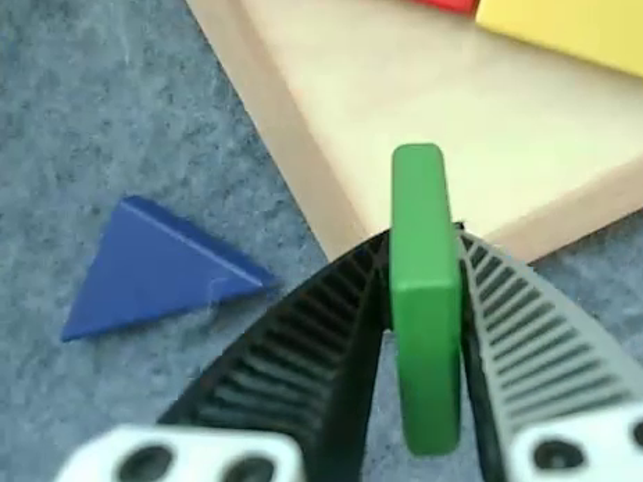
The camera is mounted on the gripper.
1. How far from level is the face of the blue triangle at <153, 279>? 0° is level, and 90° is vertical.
4 deg.
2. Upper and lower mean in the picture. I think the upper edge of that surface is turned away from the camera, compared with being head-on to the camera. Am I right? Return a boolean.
False
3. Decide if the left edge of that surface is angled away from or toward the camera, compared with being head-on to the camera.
Away.
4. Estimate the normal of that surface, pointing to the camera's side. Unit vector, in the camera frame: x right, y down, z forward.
[-0.34, 0.20, -0.92]
